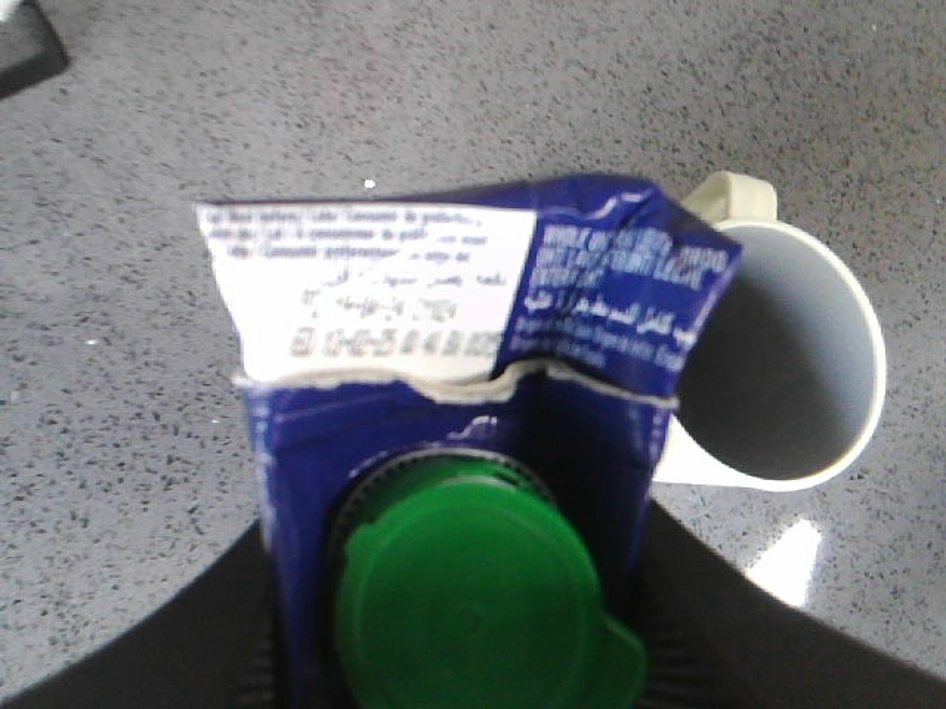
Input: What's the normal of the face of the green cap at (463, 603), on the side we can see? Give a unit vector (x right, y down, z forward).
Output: [0.15, 0.10, -0.98]
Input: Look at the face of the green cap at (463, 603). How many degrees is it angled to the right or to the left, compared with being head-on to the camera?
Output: 8 degrees right.
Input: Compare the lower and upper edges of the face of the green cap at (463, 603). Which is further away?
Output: Lower.
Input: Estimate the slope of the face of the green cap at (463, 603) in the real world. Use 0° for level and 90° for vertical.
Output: 16 degrees.
